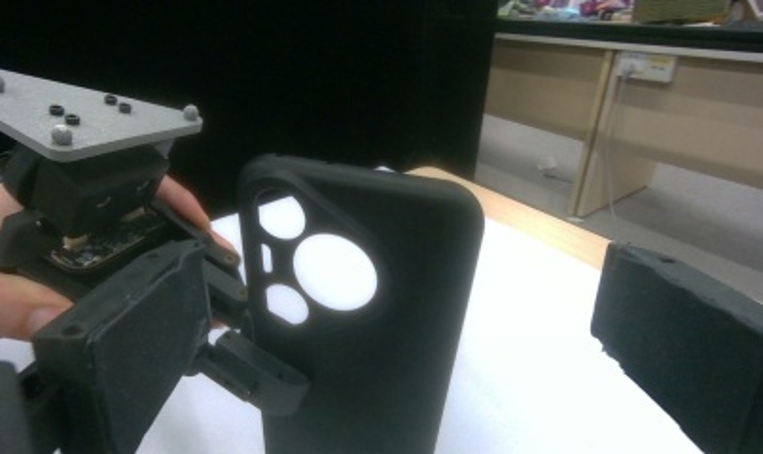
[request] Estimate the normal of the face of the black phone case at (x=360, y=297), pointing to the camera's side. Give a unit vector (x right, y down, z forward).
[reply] (-0.25, 0.43, -0.86)
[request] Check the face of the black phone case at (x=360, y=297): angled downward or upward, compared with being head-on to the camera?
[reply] Downward.
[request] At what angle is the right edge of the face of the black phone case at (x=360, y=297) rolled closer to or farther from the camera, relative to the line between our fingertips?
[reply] Closer to the camera by 17°.
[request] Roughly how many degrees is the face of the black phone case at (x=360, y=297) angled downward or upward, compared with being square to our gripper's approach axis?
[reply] Downward by 9°.
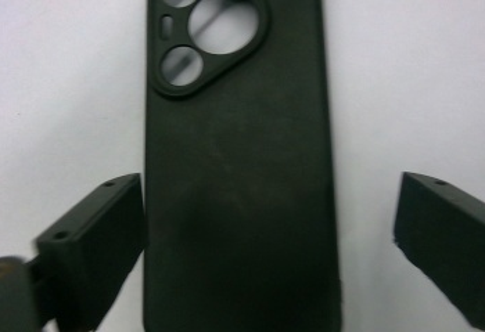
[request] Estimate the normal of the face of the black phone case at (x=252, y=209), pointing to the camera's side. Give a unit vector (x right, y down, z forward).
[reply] (-0.17, -0.17, -0.97)
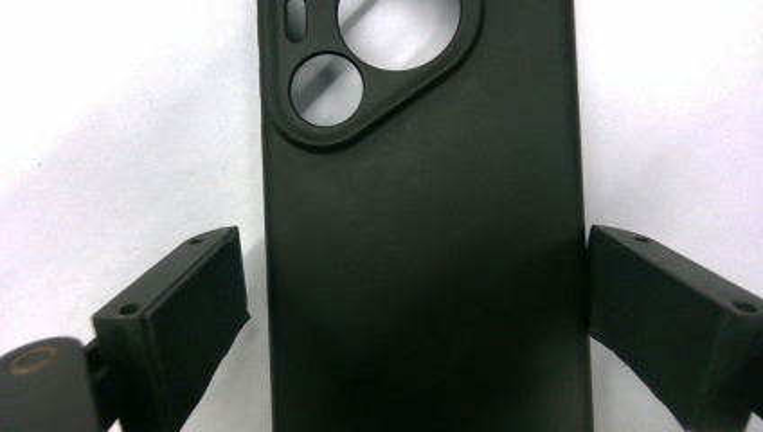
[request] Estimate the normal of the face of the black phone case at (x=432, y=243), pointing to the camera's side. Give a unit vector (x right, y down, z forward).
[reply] (-0.07, 0.02, -1.00)
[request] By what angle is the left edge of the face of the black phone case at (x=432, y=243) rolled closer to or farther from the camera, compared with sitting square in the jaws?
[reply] Farther from the camera by 4°.
